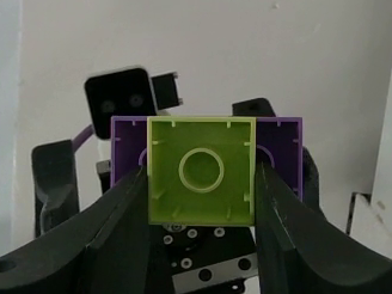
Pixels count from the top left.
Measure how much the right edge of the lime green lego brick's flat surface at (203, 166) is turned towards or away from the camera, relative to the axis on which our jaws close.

1 deg towards

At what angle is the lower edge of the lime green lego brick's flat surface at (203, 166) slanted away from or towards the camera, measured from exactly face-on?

5 deg away

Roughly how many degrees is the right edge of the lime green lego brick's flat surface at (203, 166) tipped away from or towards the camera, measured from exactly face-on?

4 deg towards

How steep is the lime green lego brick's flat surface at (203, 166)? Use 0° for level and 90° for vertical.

90 deg

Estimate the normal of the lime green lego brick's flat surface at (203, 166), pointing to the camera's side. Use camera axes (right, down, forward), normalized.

(-0.08, 0.04, -1.00)

